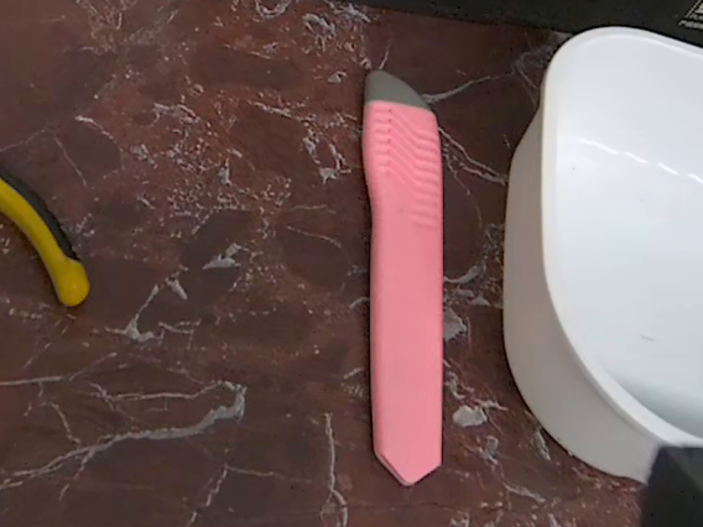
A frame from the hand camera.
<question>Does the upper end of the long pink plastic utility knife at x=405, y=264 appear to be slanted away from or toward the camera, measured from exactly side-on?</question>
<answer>away from the camera</answer>
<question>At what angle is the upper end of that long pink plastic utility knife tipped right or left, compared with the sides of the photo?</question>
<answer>left by 2°</answer>
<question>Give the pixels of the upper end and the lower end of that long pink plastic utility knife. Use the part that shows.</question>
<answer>x=399, y=69 and x=412, y=484</answer>
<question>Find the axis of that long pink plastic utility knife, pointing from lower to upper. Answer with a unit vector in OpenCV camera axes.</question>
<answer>x=0.02, y=-0.93, z=0.37</answer>
